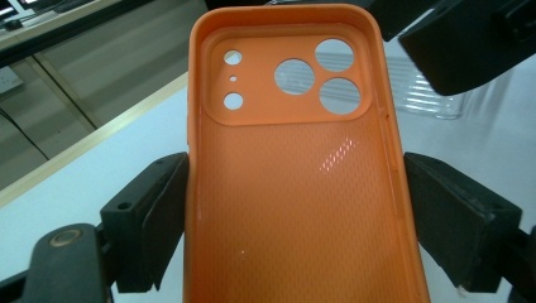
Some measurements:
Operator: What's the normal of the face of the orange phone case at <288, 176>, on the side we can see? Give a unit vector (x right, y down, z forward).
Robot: (0.01, -0.26, -0.97)
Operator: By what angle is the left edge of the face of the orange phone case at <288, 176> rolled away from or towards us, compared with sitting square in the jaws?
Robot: 0 degrees
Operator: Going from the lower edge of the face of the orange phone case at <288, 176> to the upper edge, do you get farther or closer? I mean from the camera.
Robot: farther
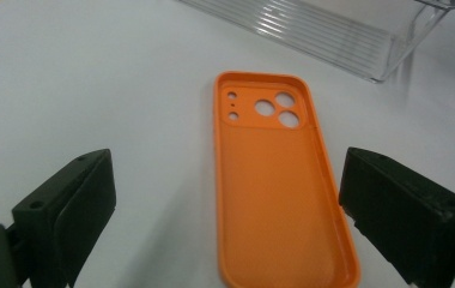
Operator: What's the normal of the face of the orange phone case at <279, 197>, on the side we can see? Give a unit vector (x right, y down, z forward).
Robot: (0.18, -0.54, -0.82)
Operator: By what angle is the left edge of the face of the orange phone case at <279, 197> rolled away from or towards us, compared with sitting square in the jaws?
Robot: towards by 6 degrees
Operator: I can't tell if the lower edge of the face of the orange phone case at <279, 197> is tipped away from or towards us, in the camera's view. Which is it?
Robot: towards
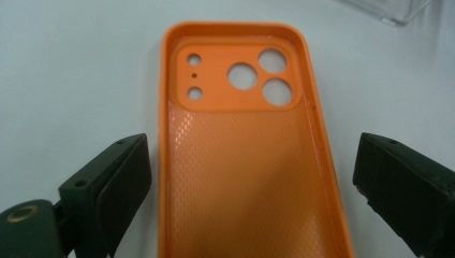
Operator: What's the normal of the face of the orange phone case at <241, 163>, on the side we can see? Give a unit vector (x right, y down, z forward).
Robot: (0.12, -0.33, -0.94)
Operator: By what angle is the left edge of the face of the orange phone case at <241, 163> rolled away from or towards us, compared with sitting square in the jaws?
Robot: towards by 7 degrees
